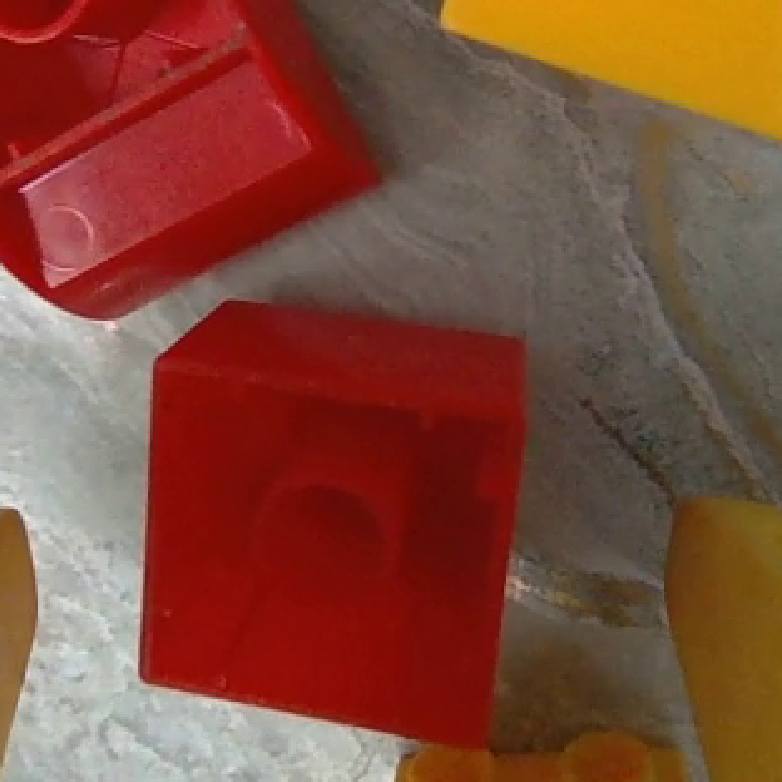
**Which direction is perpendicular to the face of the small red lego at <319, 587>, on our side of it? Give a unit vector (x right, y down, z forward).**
(-0.14, 0.37, -0.92)

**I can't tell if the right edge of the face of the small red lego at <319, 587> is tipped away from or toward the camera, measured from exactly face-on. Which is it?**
toward

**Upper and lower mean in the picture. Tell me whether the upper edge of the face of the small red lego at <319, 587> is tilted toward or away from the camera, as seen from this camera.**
toward

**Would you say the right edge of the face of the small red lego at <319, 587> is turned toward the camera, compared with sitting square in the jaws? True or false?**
true

